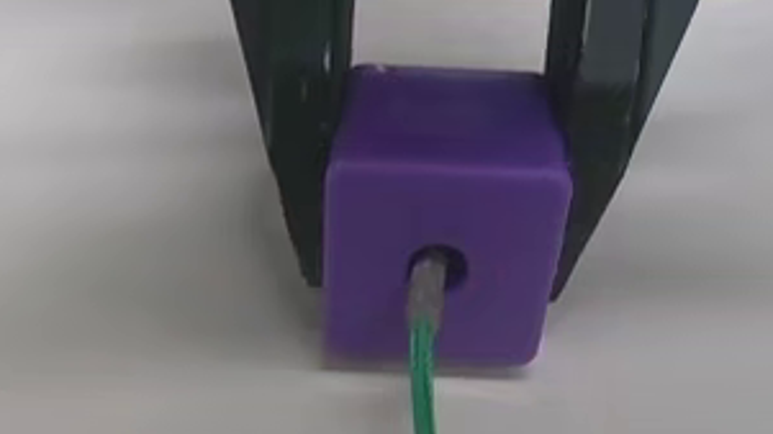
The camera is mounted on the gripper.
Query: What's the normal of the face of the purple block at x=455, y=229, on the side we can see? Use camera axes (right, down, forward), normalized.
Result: [-0.04, 0.45, -0.89]
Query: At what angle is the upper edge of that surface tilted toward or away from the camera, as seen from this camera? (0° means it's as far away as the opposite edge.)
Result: 28° toward
